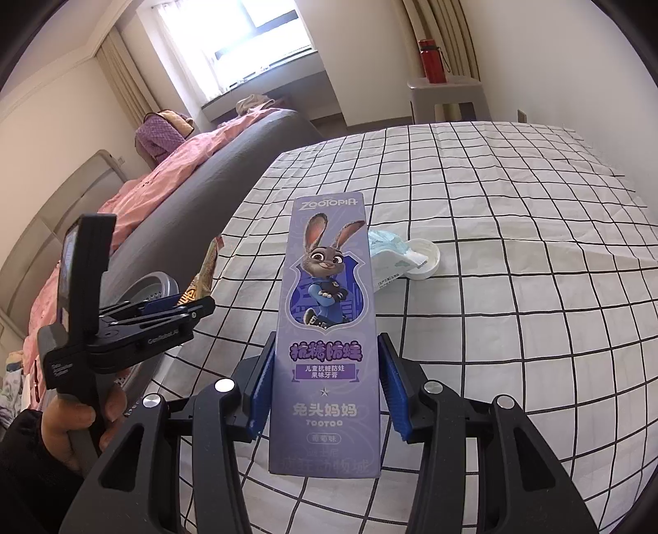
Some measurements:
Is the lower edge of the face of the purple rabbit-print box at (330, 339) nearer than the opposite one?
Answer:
Yes
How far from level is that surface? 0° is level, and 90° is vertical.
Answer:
13 degrees
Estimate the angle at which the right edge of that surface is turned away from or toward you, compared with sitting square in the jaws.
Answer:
10 degrees toward me
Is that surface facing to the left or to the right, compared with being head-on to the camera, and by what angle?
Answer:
9 degrees to the left
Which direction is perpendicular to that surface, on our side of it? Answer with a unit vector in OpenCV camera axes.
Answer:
(-0.16, -0.55, -0.82)
